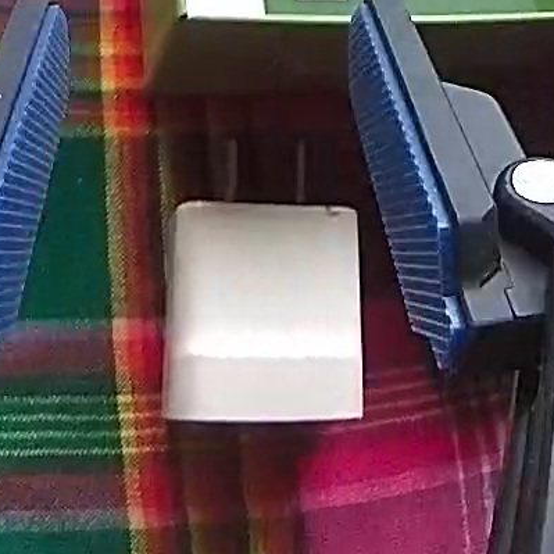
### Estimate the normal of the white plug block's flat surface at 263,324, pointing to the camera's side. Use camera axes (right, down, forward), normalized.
(0.26, -0.18, -0.95)

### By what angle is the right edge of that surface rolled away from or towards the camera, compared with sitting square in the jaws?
10° away

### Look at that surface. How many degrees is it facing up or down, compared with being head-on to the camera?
8° up

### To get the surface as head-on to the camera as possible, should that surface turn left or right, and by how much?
turn it 14° left

